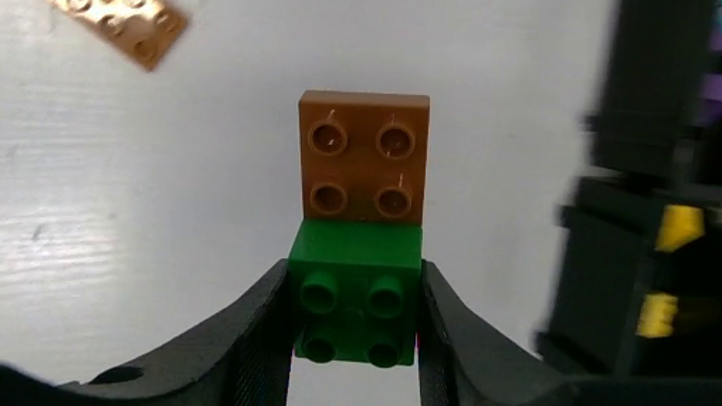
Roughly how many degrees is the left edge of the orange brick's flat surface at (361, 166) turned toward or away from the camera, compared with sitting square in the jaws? 0 degrees
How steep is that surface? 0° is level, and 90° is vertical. 23 degrees
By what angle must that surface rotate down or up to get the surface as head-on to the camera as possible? Turn it up by 21 degrees
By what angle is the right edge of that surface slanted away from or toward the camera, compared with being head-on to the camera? Toward by 3 degrees
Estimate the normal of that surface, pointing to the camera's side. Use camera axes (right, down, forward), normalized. (-0.05, 0.42, -0.90)
